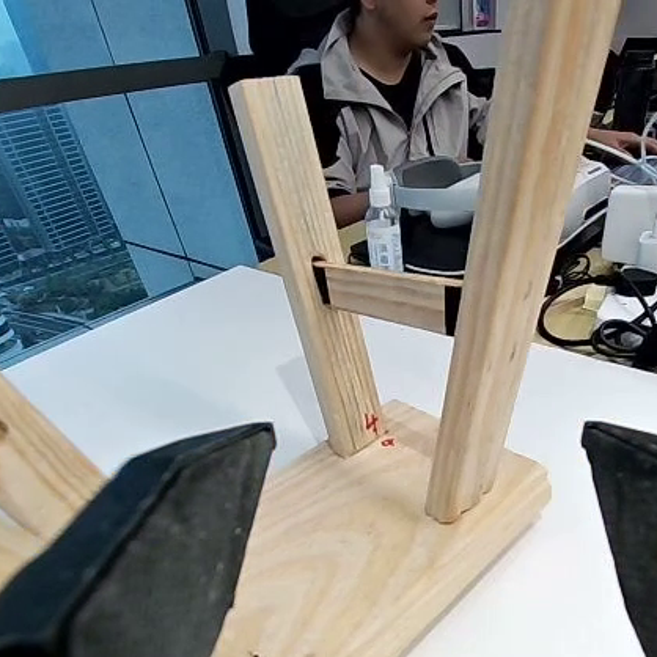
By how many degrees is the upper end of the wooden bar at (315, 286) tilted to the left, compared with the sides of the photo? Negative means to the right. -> 16
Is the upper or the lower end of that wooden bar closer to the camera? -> the upper end
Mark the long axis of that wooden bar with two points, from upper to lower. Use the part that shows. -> (256, 80) and (362, 452)
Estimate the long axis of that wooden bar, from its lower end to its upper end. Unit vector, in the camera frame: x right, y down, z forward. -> x=-0.24, y=-0.91, z=-0.33
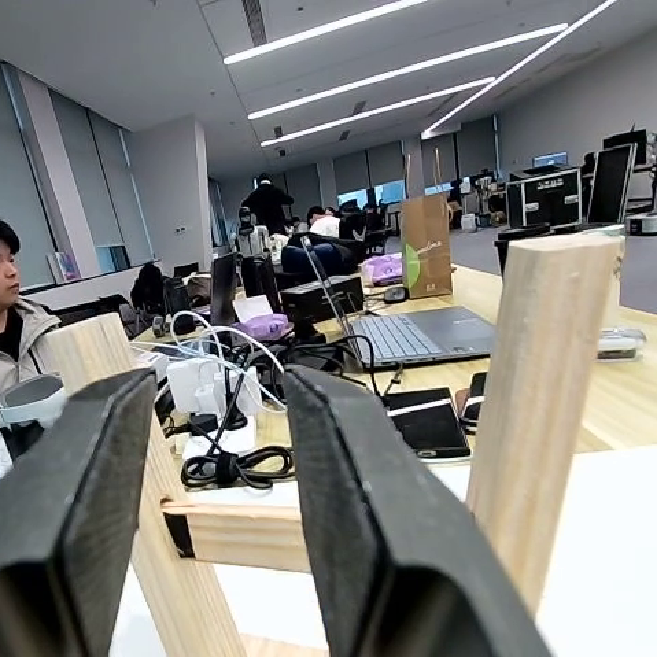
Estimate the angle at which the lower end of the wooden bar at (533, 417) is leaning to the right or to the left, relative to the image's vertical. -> 10 degrees to the left
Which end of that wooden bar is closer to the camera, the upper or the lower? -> the upper end
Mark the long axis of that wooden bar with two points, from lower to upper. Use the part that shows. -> (501, 601) and (562, 236)
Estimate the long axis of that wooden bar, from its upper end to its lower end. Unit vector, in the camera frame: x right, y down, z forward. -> x=0.00, y=0.97, z=0.24
